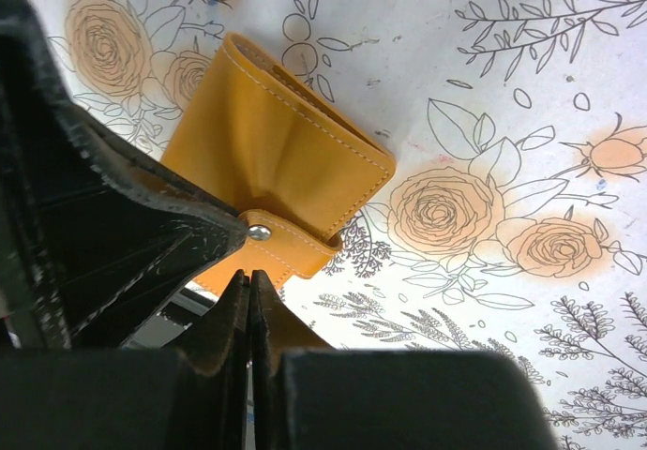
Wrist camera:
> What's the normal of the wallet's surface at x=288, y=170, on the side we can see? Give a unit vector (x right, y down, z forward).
[-0.09, 0.57, -0.81]
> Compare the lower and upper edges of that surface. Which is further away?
The lower edge.
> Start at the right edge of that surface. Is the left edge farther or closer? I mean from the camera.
Farther.
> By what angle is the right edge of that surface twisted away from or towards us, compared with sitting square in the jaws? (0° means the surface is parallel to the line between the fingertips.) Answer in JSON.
{"direction": "towards", "degrees": 13}
